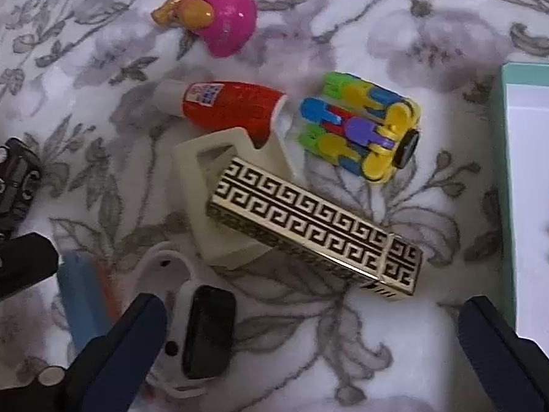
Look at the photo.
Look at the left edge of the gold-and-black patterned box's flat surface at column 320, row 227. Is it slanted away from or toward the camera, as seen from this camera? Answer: toward
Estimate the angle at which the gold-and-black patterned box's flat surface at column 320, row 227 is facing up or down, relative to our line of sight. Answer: 18° up
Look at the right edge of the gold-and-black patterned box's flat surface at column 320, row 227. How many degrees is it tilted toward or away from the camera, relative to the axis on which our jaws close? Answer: 15° away
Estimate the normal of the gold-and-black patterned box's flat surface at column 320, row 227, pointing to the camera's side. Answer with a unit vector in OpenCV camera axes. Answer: x=0.19, y=-0.35, z=-0.92
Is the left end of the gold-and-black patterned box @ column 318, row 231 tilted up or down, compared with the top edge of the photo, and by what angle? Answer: 25° up
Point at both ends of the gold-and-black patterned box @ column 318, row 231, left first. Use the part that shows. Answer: column 217, row 182 and column 420, row 278
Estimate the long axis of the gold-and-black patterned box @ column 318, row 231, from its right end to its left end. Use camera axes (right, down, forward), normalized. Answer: x=-0.90, y=-0.43, z=-0.01
